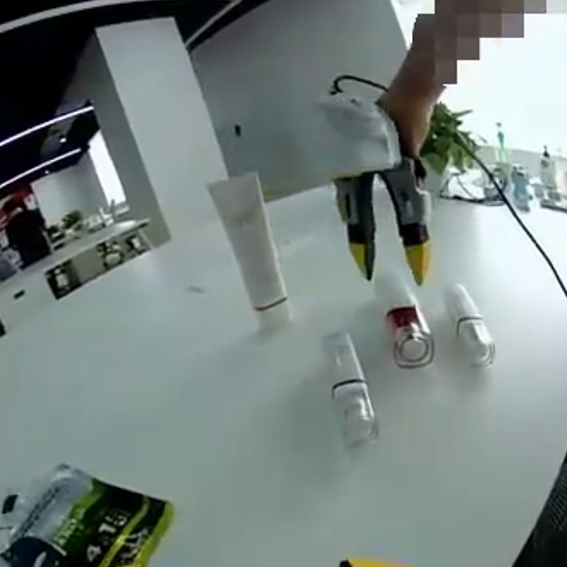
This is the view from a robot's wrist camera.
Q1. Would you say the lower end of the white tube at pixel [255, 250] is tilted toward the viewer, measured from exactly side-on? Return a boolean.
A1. false

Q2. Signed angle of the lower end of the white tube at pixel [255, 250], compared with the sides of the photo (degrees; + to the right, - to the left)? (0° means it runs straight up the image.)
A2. 17

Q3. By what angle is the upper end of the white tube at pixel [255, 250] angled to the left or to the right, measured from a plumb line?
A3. 2 degrees left

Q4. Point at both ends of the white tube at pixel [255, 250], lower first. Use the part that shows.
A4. [277, 324] and [231, 177]

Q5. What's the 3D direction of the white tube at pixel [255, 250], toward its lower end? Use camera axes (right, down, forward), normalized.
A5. x=0.24, y=0.92, z=0.30

